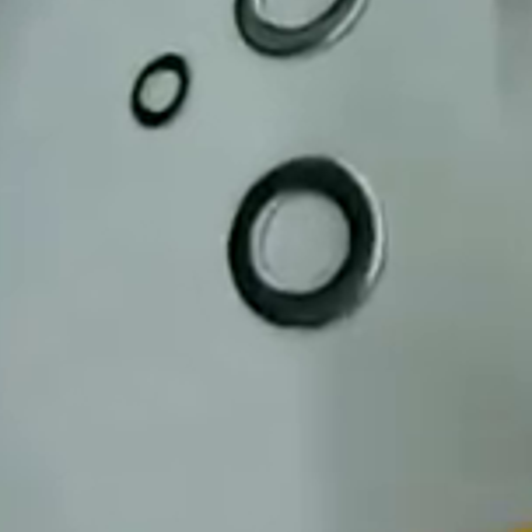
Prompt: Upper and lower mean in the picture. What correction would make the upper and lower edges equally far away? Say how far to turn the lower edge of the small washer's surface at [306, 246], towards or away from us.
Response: Turn it 14 degrees away from us.

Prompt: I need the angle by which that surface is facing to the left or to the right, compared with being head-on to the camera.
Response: 25 degrees left.

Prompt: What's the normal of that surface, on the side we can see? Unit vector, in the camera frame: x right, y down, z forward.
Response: [-0.47, -0.19, -0.86]

